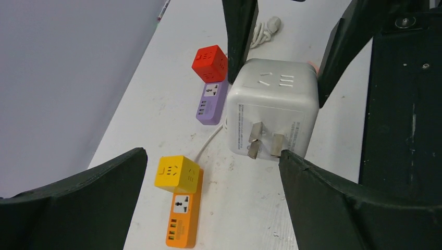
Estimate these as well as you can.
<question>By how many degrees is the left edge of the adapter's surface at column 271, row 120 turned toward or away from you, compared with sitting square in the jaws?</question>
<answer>Away from me by 15 degrees.</answer>
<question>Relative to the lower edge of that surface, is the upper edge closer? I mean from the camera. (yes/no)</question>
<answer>Yes.</answer>
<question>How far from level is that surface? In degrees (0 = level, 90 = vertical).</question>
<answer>63 degrees.</answer>
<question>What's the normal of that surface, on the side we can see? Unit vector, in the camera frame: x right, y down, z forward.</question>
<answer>x=-0.27, y=0.61, z=-0.75</answer>
